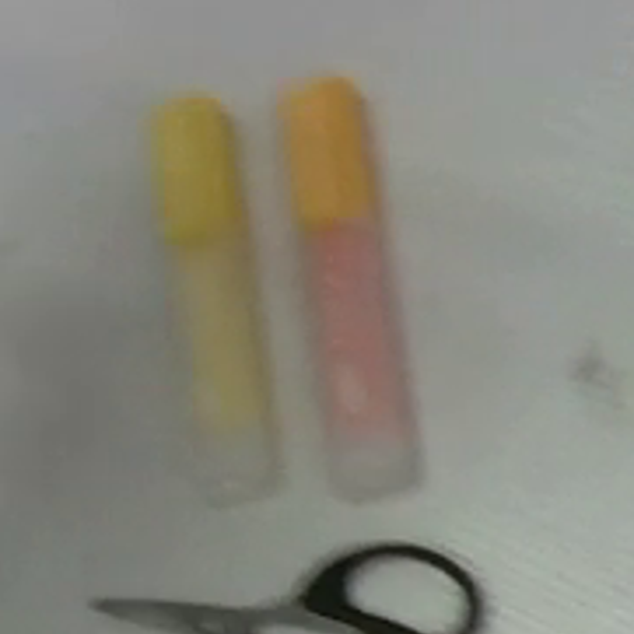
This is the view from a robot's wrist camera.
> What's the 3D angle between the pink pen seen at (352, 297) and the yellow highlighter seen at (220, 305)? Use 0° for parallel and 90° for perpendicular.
4 degrees
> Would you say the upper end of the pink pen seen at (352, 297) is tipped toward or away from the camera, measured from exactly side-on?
Away
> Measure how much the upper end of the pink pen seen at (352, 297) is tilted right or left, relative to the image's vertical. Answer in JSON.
{"direction": "left", "degrees": 7}
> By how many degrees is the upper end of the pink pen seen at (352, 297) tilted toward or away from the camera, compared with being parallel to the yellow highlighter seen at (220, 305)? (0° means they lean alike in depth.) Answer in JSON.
{"direction": "toward", "degrees": 4}
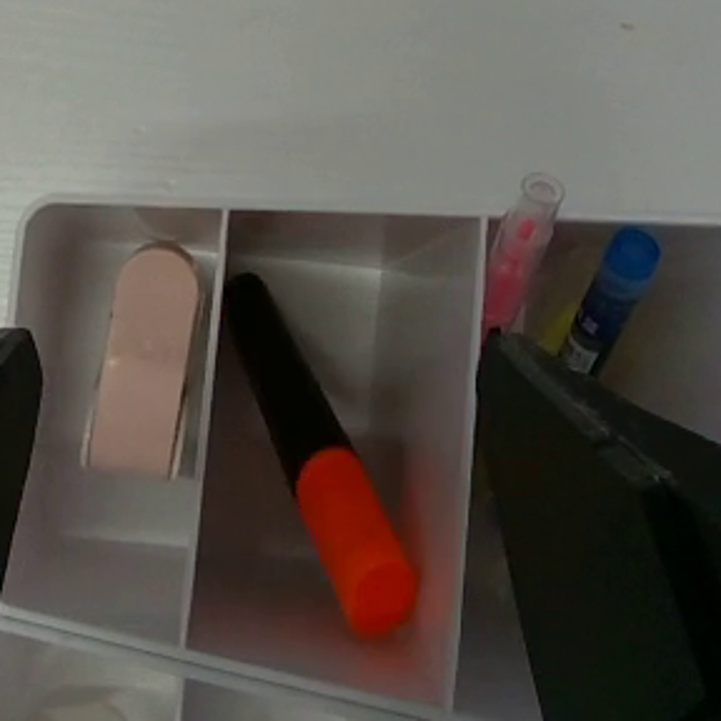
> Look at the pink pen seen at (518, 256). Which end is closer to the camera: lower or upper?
The upper end
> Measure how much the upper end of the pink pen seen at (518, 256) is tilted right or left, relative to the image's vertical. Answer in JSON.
{"direction": "right", "degrees": 19}
